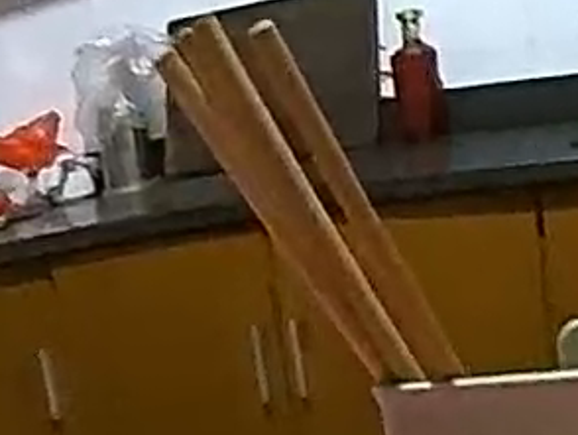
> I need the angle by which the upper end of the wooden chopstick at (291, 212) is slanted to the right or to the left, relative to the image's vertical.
to the left by 33 degrees
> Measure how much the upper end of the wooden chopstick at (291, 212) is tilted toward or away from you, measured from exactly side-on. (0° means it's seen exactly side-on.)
toward me by 7 degrees
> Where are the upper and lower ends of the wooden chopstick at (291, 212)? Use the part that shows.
(180, 35) and (407, 388)
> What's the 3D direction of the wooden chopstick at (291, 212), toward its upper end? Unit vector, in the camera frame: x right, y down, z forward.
[-0.55, -0.82, -0.12]
